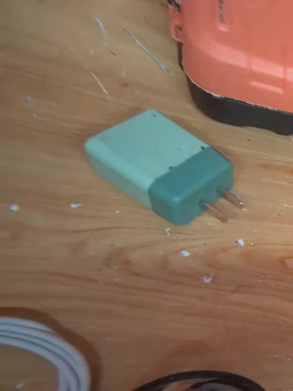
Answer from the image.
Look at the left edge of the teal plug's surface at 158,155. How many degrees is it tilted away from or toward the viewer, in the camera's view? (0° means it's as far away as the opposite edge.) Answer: 5 degrees away
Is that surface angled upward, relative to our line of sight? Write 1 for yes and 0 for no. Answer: 1
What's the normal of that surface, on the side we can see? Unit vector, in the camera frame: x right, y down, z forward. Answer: [-0.12, -0.55, -0.83]
